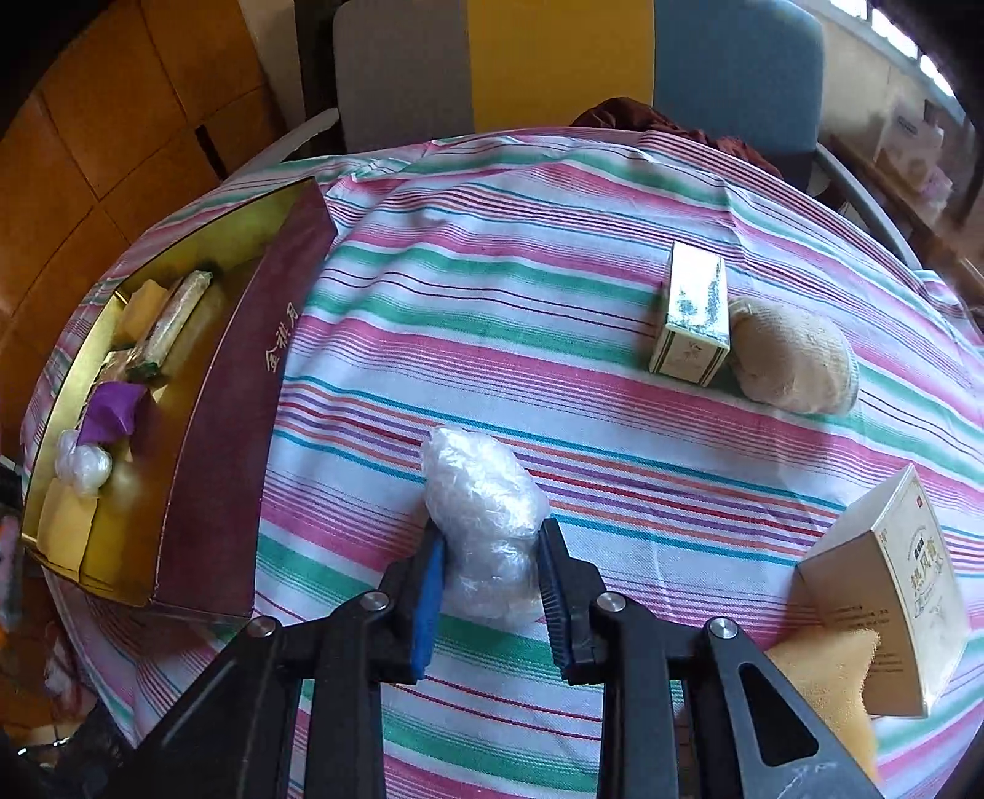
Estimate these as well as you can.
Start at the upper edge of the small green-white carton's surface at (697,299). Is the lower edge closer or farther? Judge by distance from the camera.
Closer.

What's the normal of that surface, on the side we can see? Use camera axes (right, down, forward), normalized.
[-0.08, -0.50, -0.86]

